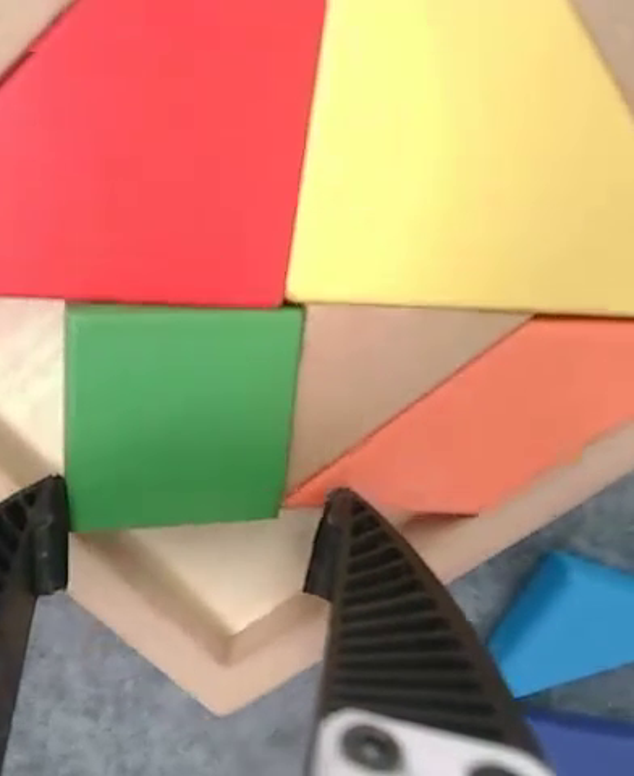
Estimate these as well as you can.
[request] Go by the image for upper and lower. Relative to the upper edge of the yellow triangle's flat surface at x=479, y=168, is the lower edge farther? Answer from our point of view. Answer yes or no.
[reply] yes
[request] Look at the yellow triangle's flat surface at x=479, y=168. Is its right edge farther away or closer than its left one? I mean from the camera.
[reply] farther away
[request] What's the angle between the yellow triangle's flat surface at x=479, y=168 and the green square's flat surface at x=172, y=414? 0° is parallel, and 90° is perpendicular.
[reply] 4 degrees
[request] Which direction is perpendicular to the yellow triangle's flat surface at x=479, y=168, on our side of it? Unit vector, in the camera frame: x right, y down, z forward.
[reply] (0.23, 0.41, -0.89)
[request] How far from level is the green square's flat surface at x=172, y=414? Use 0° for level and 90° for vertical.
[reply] 4 degrees
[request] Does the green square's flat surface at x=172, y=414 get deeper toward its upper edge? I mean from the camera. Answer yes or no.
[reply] no
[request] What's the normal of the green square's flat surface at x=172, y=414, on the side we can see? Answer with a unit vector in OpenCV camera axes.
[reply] (0.28, 0.42, -0.86)
